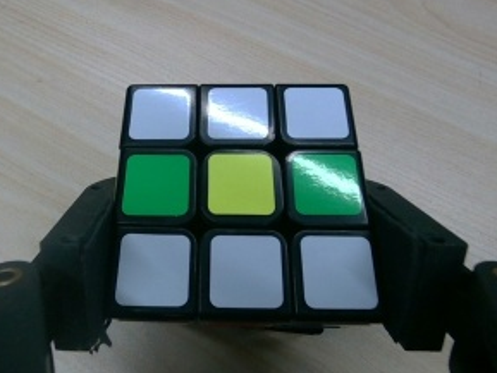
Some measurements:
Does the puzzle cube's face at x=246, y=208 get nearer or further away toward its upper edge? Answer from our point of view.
further away
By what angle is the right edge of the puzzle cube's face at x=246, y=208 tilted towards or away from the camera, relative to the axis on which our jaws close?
towards the camera by 3°
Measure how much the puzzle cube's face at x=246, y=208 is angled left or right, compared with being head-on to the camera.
right by 4°
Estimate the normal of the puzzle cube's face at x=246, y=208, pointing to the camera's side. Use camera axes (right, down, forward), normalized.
x=0.07, y=-0.34, z=-0.94
